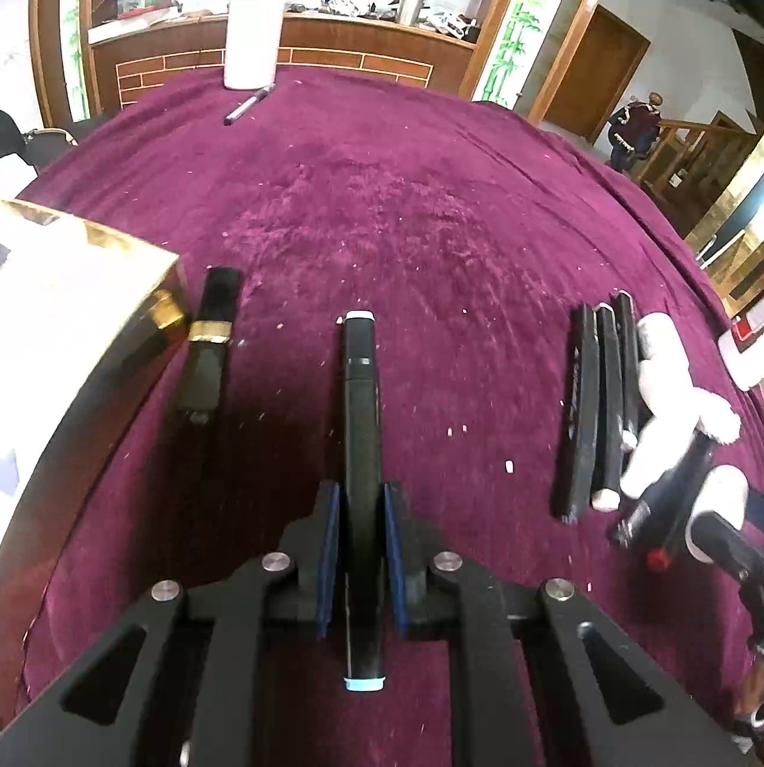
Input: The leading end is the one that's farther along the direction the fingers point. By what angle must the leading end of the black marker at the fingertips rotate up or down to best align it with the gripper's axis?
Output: Turn it 48 degrees down
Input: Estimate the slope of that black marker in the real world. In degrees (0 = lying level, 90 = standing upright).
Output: 0 degrees
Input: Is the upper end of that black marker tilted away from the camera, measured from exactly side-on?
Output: Yes
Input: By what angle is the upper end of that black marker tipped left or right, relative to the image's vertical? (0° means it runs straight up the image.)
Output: 1 degree left
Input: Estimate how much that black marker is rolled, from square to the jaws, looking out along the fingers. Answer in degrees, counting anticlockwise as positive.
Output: 1
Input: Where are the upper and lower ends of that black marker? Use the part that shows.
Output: (359, 310) and (363, 691)
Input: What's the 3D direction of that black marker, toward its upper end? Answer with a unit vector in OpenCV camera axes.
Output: x=-0.04, y=-0.88, z=0.47
